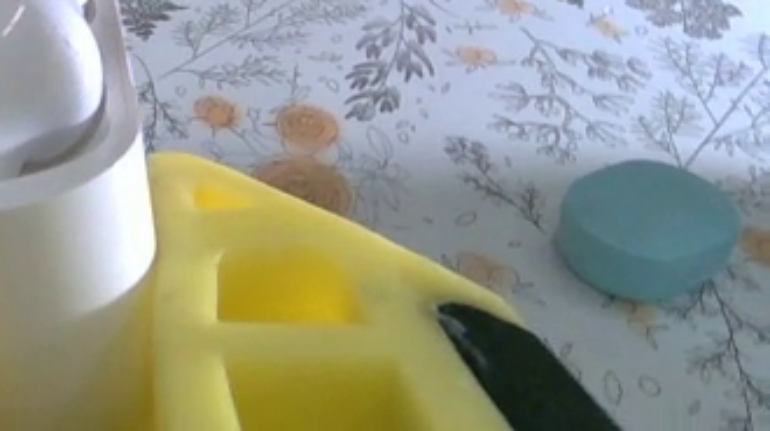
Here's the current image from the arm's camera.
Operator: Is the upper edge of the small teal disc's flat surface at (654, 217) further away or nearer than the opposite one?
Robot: further away
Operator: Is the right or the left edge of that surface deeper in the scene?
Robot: the right edge
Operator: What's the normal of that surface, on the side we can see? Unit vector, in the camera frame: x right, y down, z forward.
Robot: x=0.15, y=-0.70, z=-0.70
